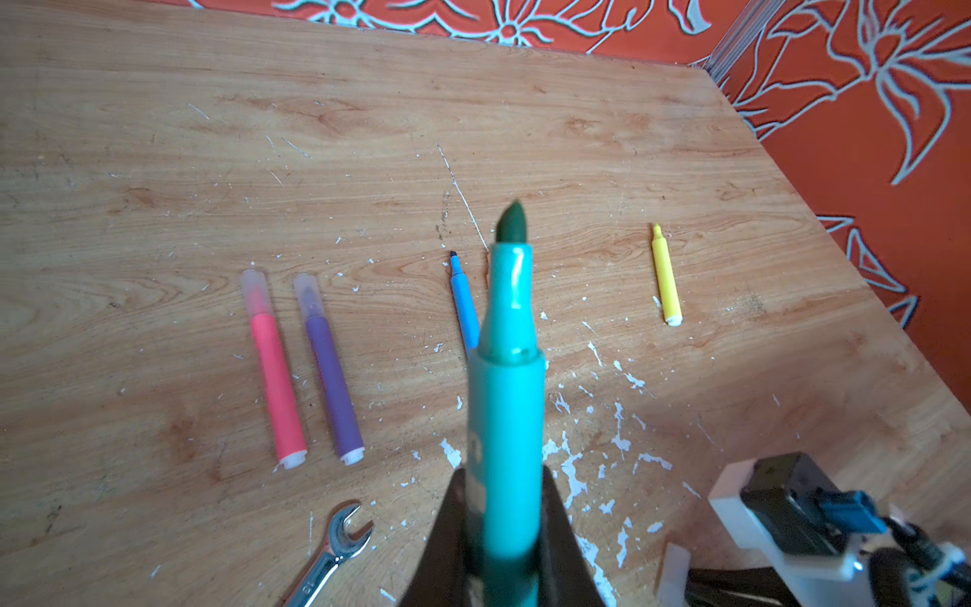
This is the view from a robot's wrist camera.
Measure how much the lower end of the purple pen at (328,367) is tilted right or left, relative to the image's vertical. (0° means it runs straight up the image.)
Right by 15°
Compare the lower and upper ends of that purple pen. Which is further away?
Upper
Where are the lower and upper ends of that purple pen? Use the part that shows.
(355,463) and (303,273)
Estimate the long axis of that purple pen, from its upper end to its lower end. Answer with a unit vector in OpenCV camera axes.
x=0.42, y=0.85, z=-0.33
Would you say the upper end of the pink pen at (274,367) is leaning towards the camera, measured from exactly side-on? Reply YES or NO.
NO
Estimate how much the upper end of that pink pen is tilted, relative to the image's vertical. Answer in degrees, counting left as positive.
13
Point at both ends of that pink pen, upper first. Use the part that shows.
(251,269) and (297,466)
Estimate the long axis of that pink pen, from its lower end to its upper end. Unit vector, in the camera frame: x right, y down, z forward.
x=-0.44, y=-0.84, z=0.32
